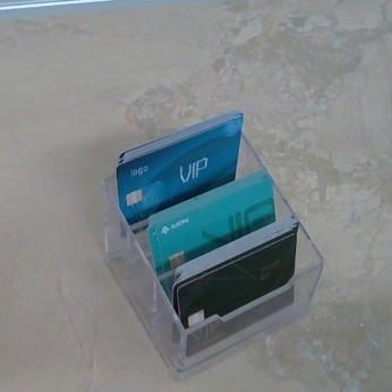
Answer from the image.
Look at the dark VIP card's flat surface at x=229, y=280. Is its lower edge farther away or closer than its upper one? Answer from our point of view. farther away
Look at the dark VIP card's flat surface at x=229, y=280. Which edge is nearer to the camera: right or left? left
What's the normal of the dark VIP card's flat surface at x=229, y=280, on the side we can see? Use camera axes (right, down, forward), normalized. x=0.56, y=0.22, z=-0.80
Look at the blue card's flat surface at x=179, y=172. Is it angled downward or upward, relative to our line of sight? down
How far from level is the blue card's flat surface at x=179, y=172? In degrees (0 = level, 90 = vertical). 65 degrees
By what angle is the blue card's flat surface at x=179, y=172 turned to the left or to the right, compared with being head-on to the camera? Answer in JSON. {"direction": "right", "degrees": 41}
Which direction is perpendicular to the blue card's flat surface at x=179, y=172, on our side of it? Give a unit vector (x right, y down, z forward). x=0.62, y=0.44, z=-0.65
